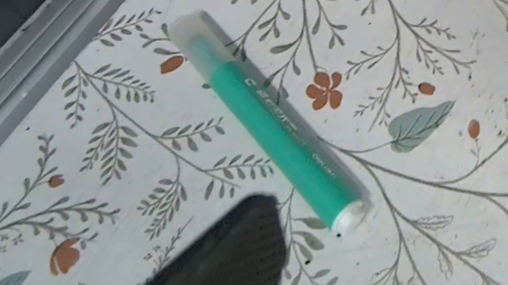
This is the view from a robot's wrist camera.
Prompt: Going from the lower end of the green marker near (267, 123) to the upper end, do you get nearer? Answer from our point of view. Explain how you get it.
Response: Ends: upper (177, 18); lower (355, 227)
Axis, lower to upper (right, down, forward): x=-0.58, y=-0.67, z=0.47
Result: No.

